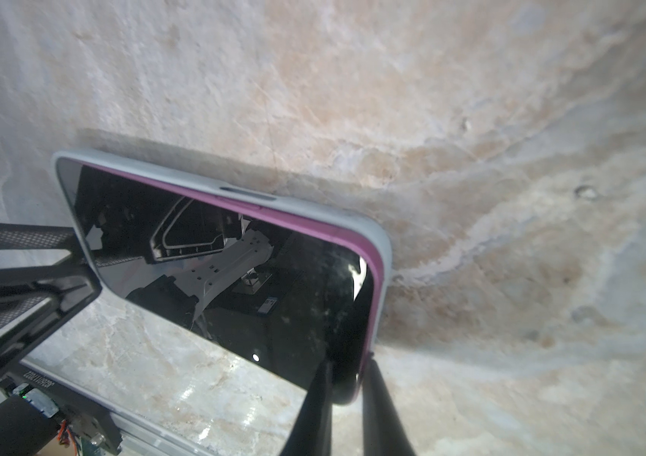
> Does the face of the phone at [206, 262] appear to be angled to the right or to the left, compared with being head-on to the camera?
Left
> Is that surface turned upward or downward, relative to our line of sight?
Down
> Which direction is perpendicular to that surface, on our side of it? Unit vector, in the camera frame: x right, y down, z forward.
(-0.37, 0.34, -0.86)
